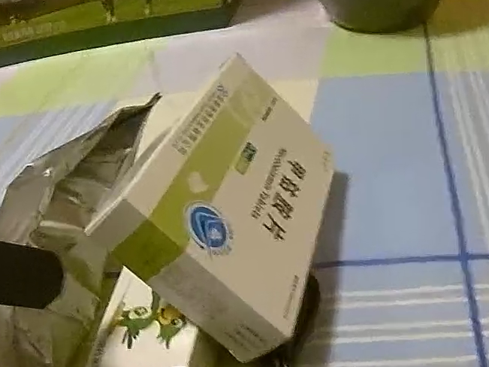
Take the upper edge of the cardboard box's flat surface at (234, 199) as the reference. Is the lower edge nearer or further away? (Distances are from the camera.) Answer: Nearer.
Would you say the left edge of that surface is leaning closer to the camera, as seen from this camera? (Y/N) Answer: Y
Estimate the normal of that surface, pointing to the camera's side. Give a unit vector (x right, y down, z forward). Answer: [0.64, -0.48, -0.60]
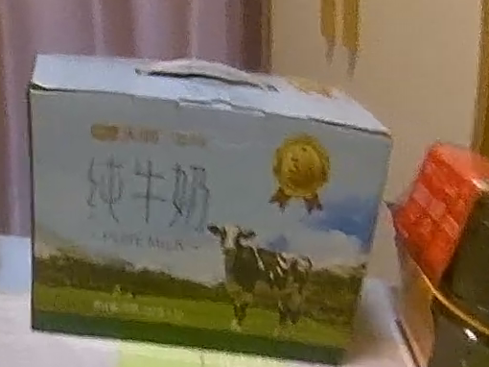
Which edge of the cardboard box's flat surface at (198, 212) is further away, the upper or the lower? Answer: Lower.
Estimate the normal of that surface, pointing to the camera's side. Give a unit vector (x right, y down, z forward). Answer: [0.20, 0.35, -0.92]
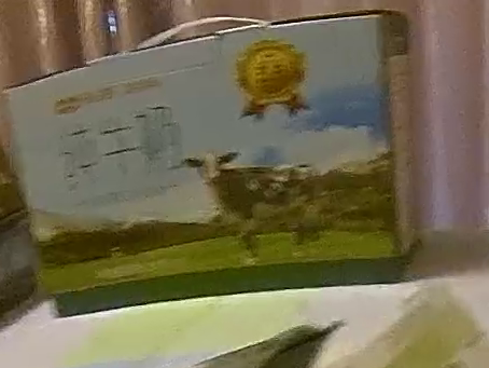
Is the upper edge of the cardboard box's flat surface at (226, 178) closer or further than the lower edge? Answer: Closer.
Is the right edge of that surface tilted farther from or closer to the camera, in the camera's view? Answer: Closer.
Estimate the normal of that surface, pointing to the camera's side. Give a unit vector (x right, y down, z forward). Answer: [-0.30, 0.19, -0.94]
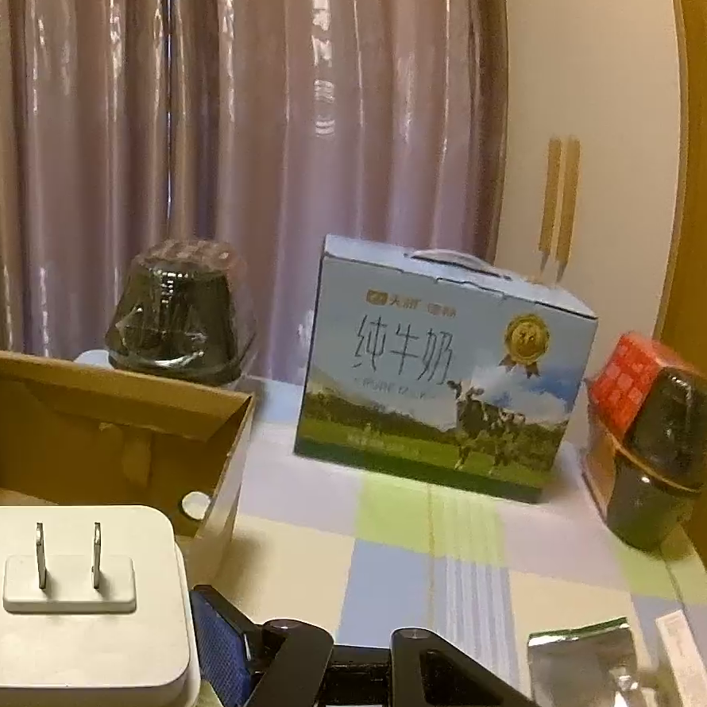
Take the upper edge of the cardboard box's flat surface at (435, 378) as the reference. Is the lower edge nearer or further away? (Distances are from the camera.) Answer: Further away.
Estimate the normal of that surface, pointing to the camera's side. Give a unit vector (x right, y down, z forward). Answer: [0.02, 0.33, -0.94]
